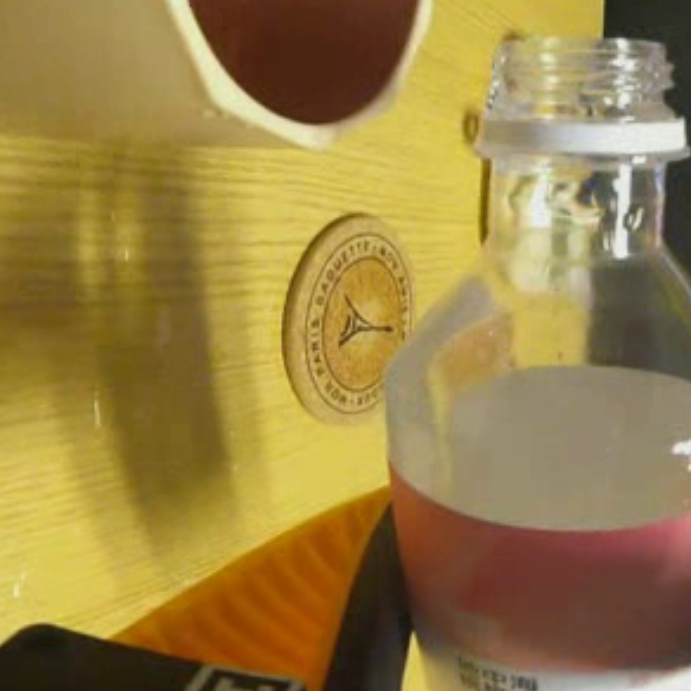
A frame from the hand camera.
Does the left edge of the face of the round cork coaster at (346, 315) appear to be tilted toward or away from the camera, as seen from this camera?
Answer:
toward
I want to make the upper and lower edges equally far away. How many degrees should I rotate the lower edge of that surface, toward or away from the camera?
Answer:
turn it 4 deg toward the camera
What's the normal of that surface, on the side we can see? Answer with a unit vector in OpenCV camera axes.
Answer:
x=0.76, y=0.06, z=-0.64
